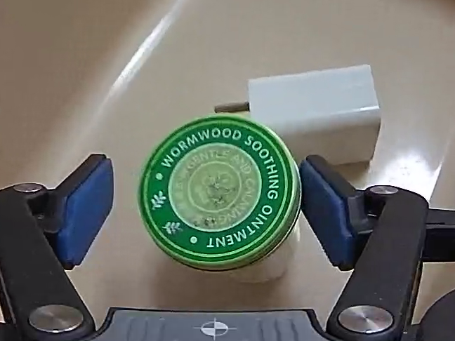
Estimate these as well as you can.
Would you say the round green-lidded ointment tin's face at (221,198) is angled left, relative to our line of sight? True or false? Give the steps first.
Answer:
Normal (right, down, forward): x=-0.19, y=-0.36, z=-0.92
Result: true
